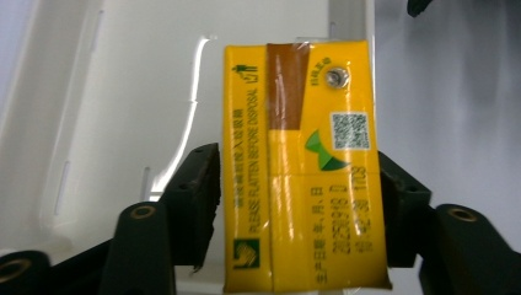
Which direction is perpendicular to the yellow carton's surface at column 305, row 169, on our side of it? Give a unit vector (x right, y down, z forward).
x=0.01, y=-0.15, z=-0.99

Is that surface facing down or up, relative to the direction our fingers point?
Up

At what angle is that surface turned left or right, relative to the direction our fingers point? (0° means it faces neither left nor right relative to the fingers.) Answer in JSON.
{"direction": "right", "degrees": 1}

